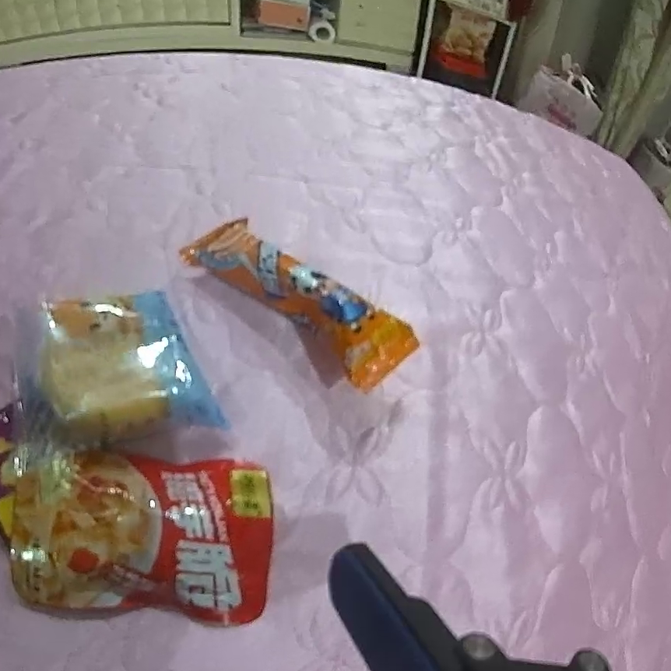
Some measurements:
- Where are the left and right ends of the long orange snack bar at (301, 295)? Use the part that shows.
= (194, 228) and (404, 369)
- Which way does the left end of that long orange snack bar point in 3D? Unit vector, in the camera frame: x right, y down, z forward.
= (-0.77, -0.54, 0.32)
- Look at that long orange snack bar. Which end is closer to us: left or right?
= The right end
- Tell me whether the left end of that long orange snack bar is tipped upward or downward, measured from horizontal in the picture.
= Upward
